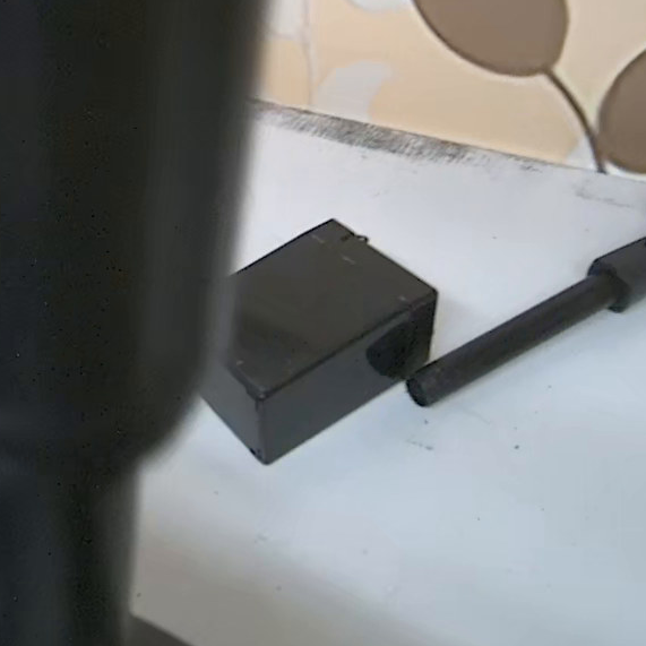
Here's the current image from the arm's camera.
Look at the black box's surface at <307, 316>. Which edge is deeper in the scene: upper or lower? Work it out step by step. Normal (right, down, forward): [0.01, -0.73, -0.68]
Result: upper
